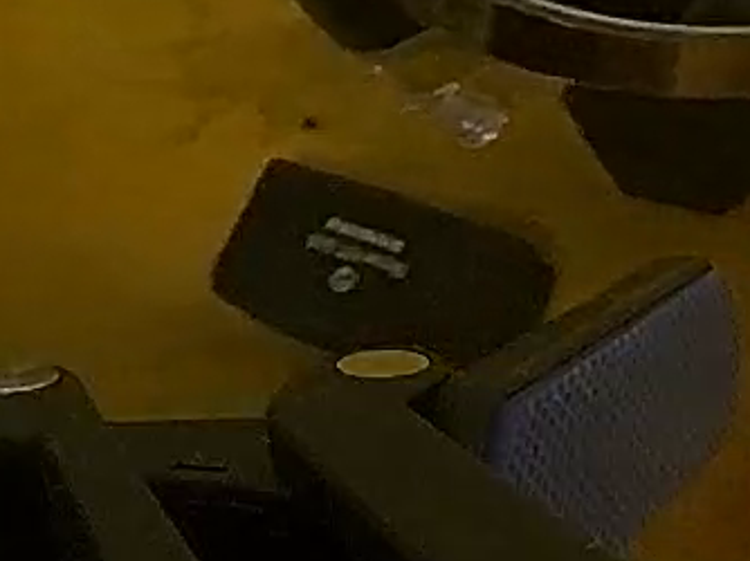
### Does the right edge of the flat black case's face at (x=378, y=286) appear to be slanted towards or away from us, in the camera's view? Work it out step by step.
Normal (right, down, forward): x=-0.50, y=-0.40, z=-0.77
Result: towards

